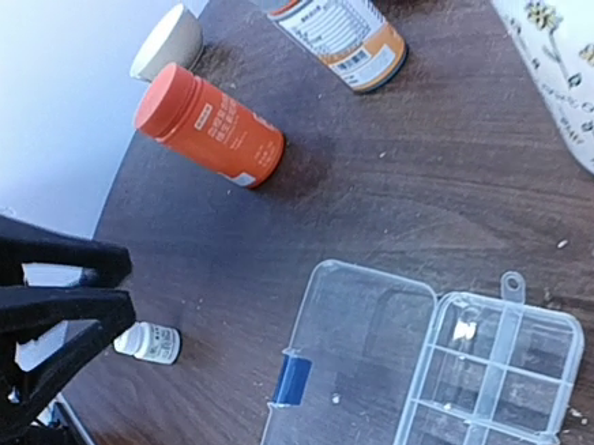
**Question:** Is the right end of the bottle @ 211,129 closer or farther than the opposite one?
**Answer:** farther

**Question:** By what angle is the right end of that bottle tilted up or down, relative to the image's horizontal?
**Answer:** 31° down

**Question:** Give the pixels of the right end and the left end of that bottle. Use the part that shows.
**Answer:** 275,168 and 147,90

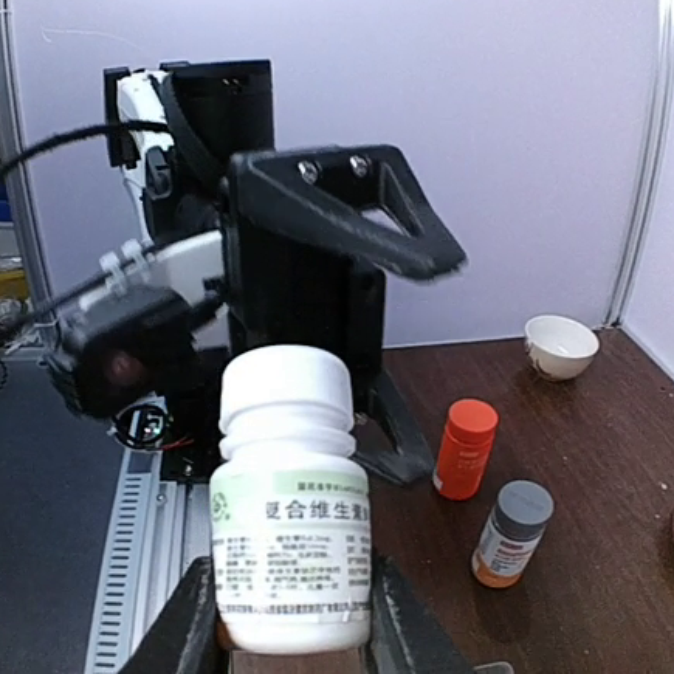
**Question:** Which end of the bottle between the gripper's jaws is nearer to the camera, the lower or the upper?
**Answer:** the lower end

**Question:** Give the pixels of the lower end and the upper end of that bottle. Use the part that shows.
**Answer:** 297,654 and 286,345

